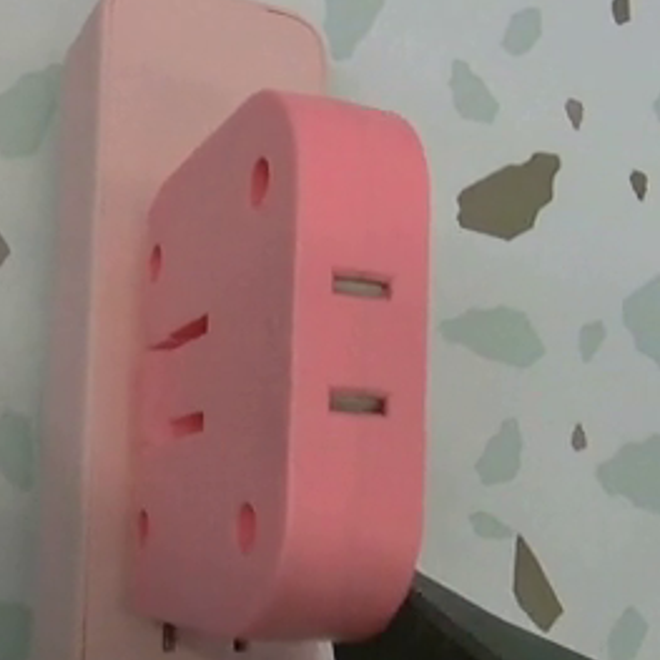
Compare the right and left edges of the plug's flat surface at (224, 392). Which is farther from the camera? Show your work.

Normal (right, down, forward): [-0.86, -0.11, -0.49]
Result: Left

